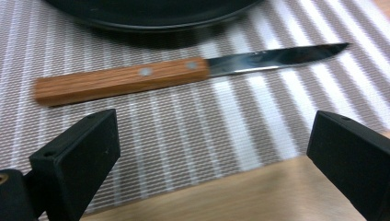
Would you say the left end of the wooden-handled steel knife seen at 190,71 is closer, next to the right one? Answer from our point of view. Yep.
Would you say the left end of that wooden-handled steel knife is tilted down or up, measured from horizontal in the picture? Down.
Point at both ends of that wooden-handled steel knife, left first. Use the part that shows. 33,94 and 348,48
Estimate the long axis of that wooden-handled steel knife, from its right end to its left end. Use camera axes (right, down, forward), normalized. [-0.97, 0.18, -0.18]
